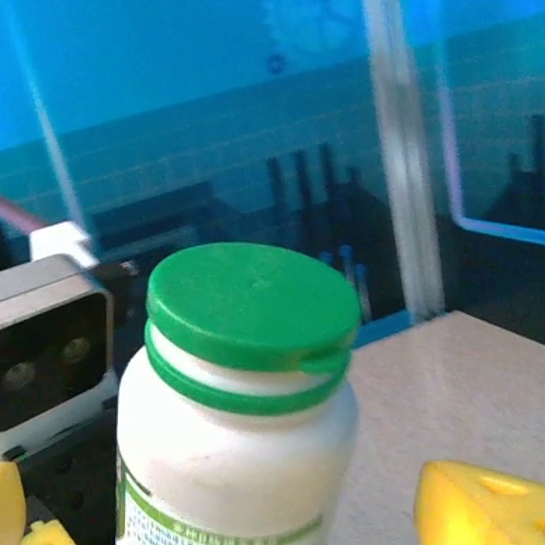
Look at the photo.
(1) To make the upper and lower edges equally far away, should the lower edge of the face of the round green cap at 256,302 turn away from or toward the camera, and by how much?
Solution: turn it 56° away from the camera
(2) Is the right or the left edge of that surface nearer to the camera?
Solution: the left edge
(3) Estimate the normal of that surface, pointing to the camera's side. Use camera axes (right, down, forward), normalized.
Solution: x=0.15, y=-0.85, z=-0.51
